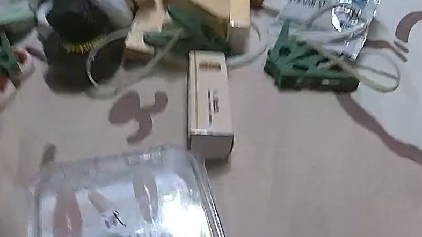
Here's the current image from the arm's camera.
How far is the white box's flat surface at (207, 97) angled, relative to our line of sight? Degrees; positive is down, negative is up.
-45
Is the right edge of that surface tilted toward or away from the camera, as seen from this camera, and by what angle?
Away by 3 deg.
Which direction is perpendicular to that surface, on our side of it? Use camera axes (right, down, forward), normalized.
(0.05, -0.66, -0.75)
